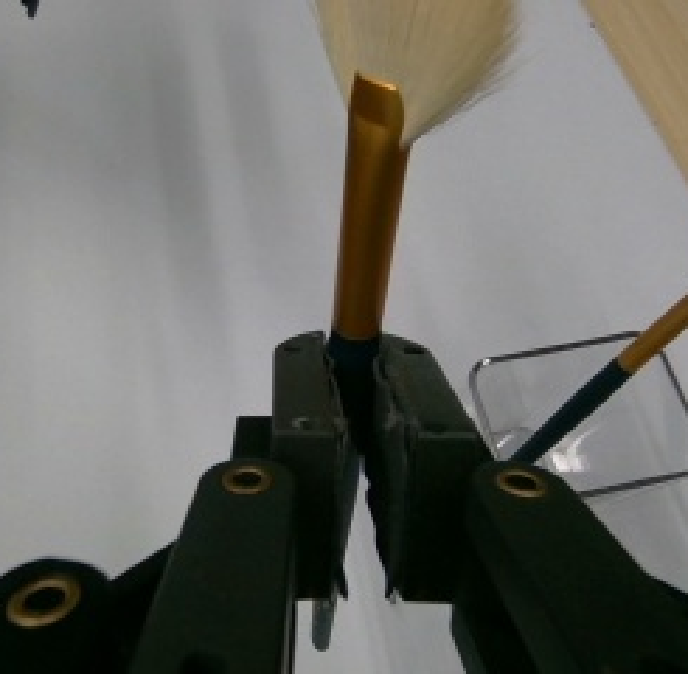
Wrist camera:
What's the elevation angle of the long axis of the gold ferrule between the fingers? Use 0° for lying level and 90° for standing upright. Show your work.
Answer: Ends: lower (356, 339); upper (388, 75)
Axis, upper to lower (right, down, forward): (-0.08, 0.77, 0.64)
Up: (0.09, -0.41, -0.91)
Result: 64°.
